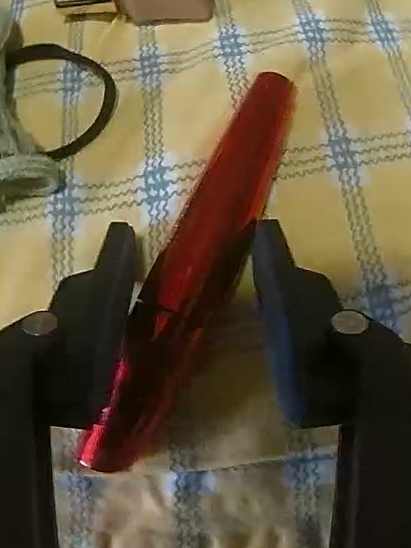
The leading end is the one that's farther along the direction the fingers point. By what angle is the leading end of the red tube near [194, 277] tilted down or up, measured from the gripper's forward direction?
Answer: 41 degrees up
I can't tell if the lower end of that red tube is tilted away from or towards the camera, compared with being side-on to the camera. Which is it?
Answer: towards
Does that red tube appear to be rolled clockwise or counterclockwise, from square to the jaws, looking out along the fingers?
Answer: clockwise
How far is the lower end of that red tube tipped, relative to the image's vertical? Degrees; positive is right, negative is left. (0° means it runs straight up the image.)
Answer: -24
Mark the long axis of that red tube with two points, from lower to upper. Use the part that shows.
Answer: [101, 474] and [279, 73]
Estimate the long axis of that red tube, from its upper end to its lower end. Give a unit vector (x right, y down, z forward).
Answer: x=-0.38, y=0.89, z=-0.25
